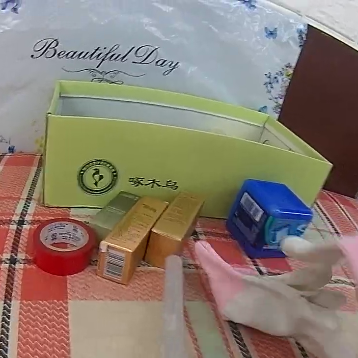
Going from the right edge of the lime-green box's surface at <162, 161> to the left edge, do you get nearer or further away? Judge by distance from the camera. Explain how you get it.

Normal (right, down, forward): [0.22, 0.47, -0.86]
Result: nearer

